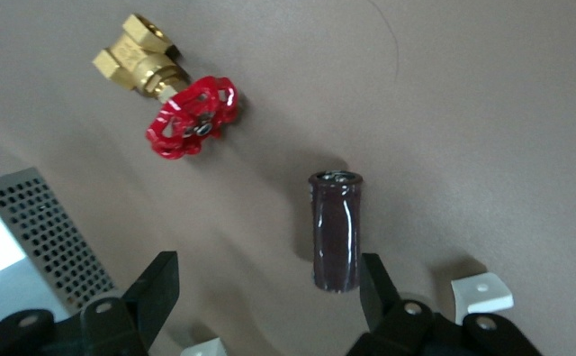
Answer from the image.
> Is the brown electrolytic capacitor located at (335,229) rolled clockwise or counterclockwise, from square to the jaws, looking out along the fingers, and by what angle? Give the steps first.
Ends: lower (338,291); upper (333,171)
Axis, upper to lower (right, down, forward): [0.05, 0.98, 0.21]
Fingers: [0.01, -0.18, 0.98]
Result: counterclockwise by 2 degrees
